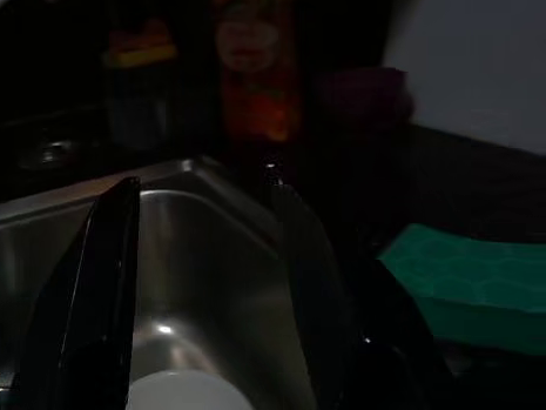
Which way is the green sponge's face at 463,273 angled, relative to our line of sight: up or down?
Up

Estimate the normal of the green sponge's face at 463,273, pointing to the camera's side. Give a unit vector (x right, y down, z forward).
(-0.07, -0.88, -0.48)

